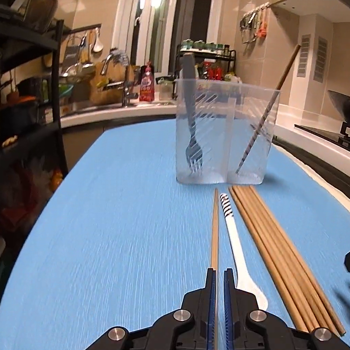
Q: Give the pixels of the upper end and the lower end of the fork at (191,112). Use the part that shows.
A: (188,53) and (195,172)
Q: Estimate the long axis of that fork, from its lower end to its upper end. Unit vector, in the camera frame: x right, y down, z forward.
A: x=-0.13, y=-0.89, z=-0.43
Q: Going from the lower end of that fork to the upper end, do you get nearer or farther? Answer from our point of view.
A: nearer
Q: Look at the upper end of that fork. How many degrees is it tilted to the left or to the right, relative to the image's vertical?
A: 3 degrees left
